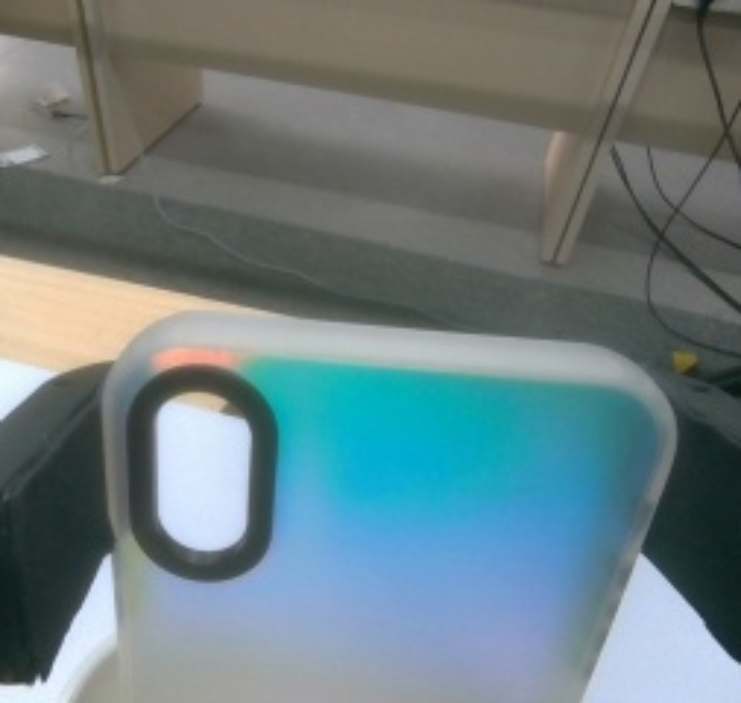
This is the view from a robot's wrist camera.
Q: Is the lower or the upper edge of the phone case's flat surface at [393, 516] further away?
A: Lower
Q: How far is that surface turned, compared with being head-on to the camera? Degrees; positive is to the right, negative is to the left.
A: 7
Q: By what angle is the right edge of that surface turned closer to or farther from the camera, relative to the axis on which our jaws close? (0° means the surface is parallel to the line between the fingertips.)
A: Closer by 1°
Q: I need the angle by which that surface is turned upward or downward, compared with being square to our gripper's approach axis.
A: Down by 6°
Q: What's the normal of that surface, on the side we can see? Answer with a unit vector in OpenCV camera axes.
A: x=0.08, y=0.40, z=-0.91
